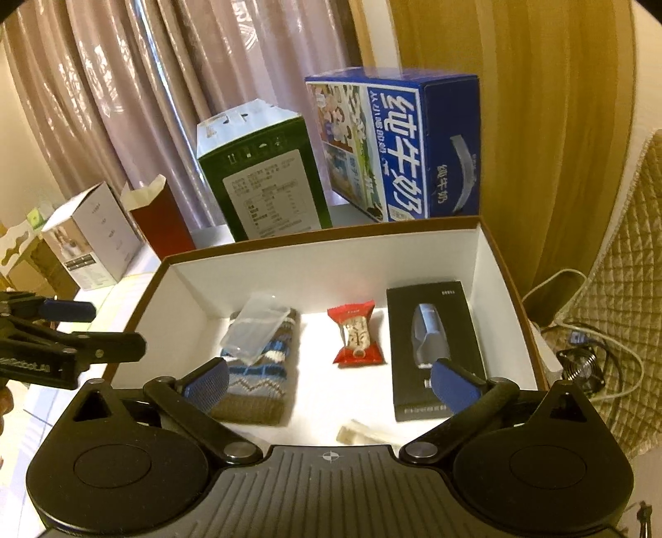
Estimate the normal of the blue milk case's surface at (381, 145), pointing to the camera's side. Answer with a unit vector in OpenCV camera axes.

(-0.87, 0.44, -0.22)

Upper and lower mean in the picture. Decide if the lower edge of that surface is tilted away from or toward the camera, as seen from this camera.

away

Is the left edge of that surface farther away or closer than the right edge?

farther away

